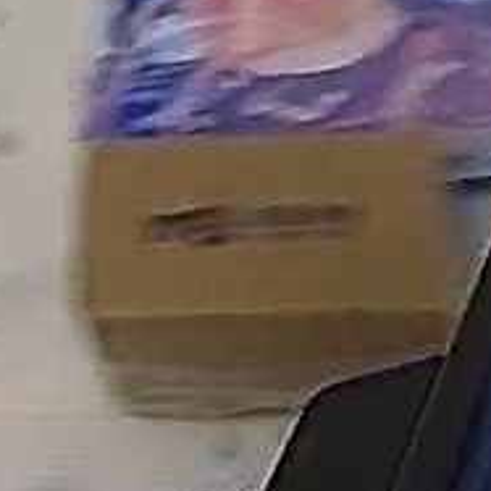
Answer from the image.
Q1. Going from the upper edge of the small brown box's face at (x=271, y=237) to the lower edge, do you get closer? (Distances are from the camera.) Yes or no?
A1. Yes.

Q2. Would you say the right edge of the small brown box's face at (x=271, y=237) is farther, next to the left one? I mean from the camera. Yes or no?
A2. No.

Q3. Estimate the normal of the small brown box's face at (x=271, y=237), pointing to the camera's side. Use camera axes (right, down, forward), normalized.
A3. (-0.15, -0.46, -0.87)

